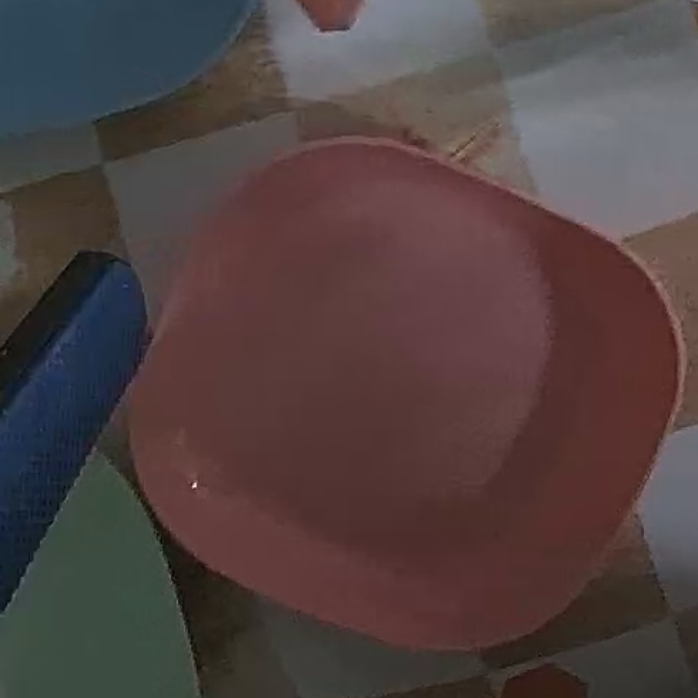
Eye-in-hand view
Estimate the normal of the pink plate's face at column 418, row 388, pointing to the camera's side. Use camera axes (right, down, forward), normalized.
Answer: (-0.10, 0.21, -0.97)
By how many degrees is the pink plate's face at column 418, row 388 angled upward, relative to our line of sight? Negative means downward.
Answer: -15
